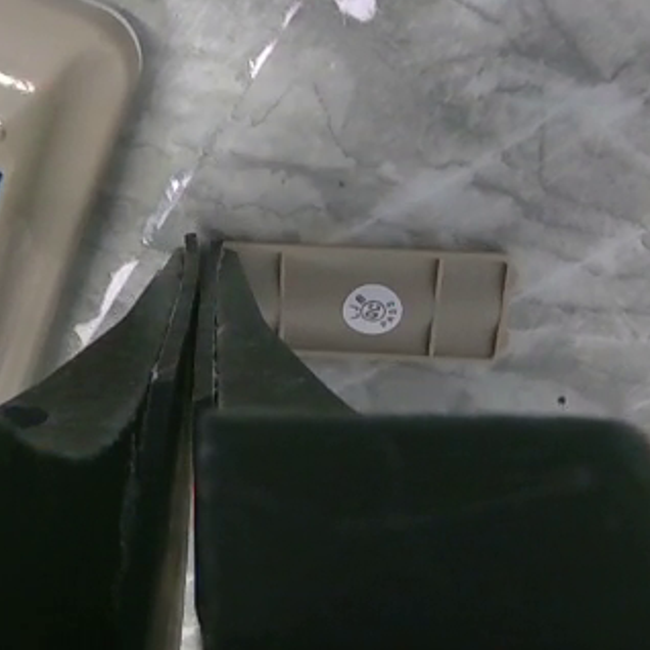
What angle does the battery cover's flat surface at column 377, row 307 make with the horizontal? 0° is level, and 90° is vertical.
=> 5°
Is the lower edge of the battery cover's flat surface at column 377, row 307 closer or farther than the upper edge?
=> Farther
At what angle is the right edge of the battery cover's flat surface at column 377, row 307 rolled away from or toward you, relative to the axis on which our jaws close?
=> 4° toward
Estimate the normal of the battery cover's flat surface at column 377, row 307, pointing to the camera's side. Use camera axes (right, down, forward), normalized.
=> x=0.02, y=0.49, z=-0.87
